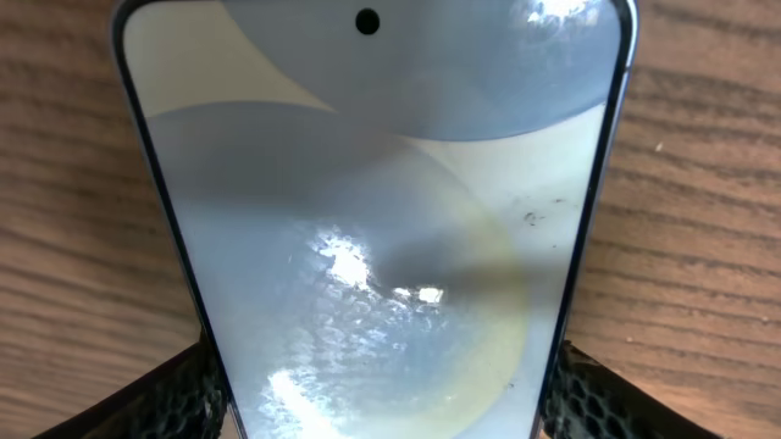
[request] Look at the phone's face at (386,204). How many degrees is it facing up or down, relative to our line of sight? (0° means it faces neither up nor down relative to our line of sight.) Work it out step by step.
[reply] Normal (right, down, forward): [0.01, 0.44, -0.90]
Result: 24° down
